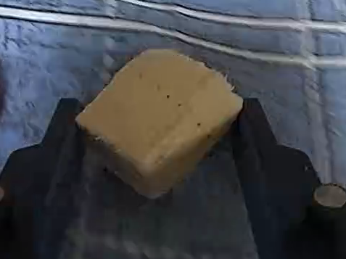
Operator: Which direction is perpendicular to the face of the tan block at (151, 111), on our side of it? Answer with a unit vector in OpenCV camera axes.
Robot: (-0.10, -0.44, -0.89)
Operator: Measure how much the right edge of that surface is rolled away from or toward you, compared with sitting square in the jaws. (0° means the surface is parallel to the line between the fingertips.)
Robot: Toward by 8°.
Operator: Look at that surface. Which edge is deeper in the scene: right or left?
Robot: Left.
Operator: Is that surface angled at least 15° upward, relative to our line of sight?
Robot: Yes.
